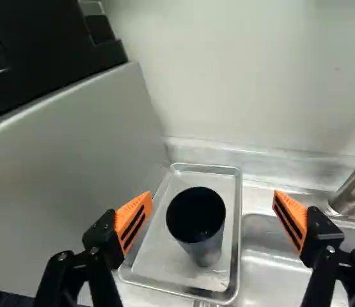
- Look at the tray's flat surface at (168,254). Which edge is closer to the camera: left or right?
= the right edge
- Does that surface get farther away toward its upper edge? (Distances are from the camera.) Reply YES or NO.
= YES
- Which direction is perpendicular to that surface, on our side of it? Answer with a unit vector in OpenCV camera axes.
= (-0.21, -0.77, -0.61)
